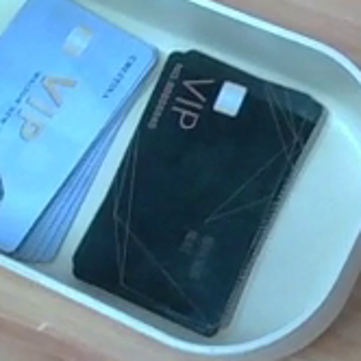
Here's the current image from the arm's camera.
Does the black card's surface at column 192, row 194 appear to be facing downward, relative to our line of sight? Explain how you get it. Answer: Normal (right, down, forward): [-0.26, -0.31, -0.91]
Result: no
